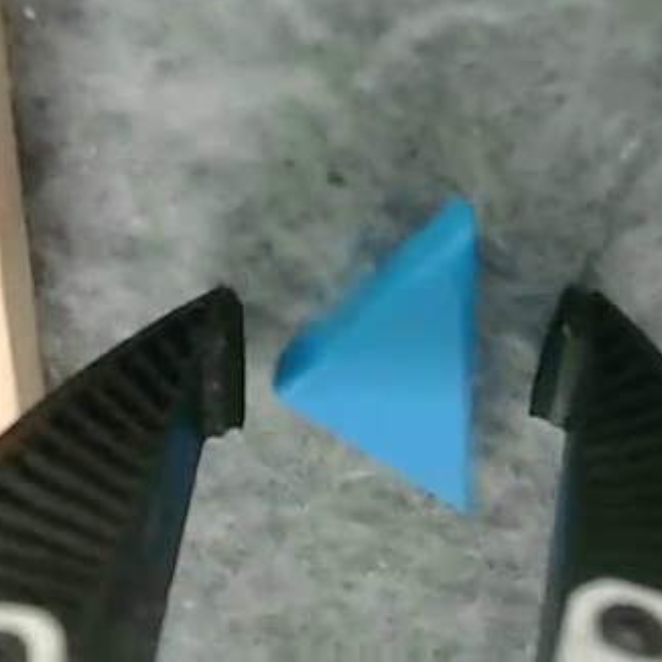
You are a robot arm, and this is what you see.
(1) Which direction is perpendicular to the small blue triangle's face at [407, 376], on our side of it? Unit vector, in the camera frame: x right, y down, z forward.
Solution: (-0.03, 0.65, -0.76)
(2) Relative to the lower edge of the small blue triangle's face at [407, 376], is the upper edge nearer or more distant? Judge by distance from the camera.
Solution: nearer
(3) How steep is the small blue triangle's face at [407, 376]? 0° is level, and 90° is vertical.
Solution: 2 deg
